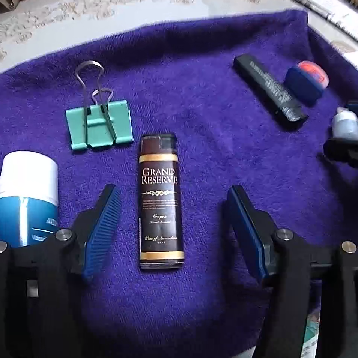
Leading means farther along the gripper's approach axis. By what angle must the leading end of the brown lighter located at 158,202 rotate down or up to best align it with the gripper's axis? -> turn it 41 degrees down
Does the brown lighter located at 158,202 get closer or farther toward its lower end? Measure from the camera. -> closer
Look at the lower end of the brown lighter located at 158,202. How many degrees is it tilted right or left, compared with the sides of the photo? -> 1 degree right
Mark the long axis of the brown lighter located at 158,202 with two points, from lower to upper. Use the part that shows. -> 160,270 and 157,133
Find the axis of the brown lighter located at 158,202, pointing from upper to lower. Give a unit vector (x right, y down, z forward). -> (0.05, 0.93, -0.36)
